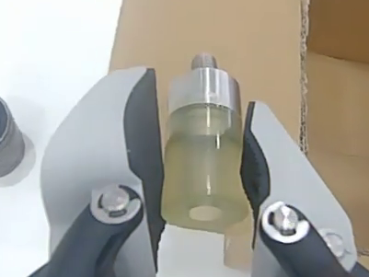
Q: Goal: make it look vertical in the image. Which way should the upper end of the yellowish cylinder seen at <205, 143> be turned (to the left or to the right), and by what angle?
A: Turn it left by 1°
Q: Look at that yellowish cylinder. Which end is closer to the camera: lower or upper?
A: Lower
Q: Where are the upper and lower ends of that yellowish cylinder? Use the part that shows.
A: <206, 54> and <203, 233>
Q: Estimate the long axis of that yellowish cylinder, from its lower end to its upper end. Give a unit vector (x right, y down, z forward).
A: x=0.04, y=-0.94, z=0.33
